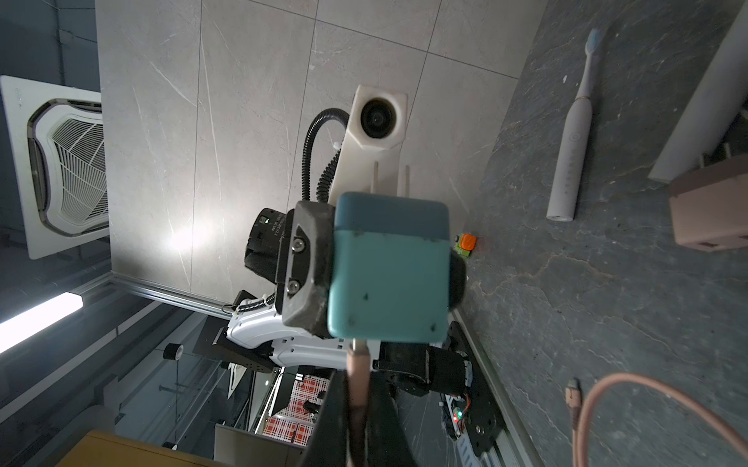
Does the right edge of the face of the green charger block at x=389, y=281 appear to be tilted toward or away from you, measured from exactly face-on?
Away

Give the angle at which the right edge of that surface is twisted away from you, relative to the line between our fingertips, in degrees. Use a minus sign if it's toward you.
5

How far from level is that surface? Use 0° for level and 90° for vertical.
87 deg

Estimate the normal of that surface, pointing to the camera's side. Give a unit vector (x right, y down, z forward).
x=0.13, y=-0.06, z=-0.99

